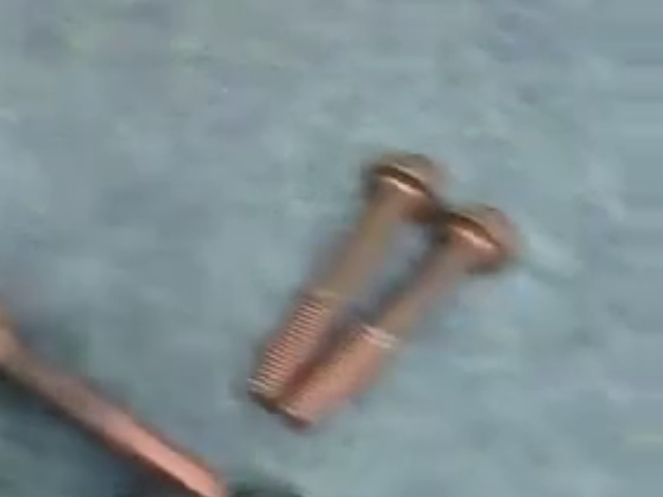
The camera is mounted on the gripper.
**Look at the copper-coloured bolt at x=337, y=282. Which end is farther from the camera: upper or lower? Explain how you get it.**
Ends: upper x=426, y=157; lower x=254, y=398
Axis, lower to upper (right, down, forward): [0.48, -0.73, 0.48]
Result: the upper end

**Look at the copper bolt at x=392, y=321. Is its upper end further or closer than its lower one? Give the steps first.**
Ends: upper x=497, y=211; lower x=294, y=422
Axis, lower to upper (right, down, forward): [0.59, -0.63, 0.51]
Result: further

